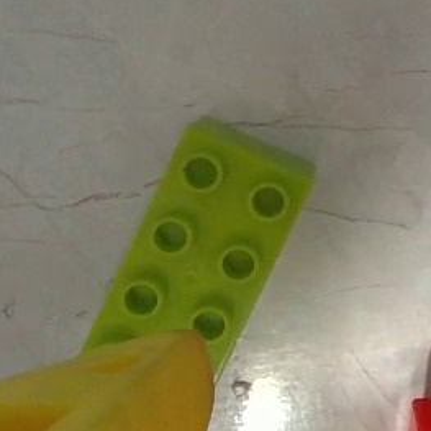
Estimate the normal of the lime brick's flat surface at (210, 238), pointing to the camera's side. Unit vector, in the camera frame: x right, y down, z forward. [-0.19, 0.24, -0.95]
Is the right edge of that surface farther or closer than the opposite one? closer
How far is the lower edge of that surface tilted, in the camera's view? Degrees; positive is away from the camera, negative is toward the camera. 16
